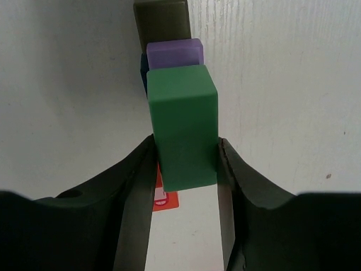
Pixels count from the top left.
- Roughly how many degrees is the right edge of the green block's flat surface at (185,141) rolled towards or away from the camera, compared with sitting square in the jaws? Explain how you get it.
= Normal (right, down, forward): [0.12, 0.62, -0.78]
Line between the fingertips: [1.00, 0.01, -0.07]
Result: 10 deg away.
